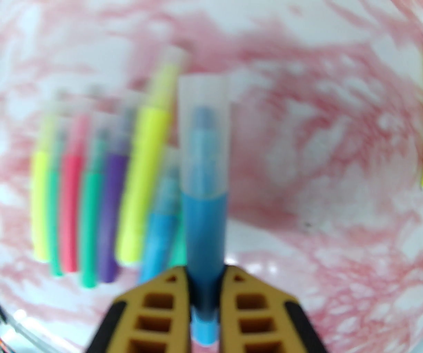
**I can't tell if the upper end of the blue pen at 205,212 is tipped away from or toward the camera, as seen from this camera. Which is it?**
toward the camera

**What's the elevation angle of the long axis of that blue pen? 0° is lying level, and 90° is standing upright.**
7°

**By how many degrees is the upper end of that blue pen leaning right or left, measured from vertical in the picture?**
0°

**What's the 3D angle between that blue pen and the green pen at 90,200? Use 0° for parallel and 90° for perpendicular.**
15°

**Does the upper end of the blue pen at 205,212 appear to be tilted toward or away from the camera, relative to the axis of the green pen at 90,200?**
toward the camera

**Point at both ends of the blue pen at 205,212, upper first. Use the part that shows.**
205,74 and 206,345

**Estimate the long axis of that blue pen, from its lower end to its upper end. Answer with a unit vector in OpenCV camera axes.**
[0.00, -0.96, -0.30]

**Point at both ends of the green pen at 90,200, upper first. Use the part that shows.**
103,111 and 89,288

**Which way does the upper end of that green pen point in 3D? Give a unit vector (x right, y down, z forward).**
[0.22, -0.96, -0.14]

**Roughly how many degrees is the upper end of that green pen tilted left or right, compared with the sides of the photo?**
5° right

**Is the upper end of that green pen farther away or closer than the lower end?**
closer

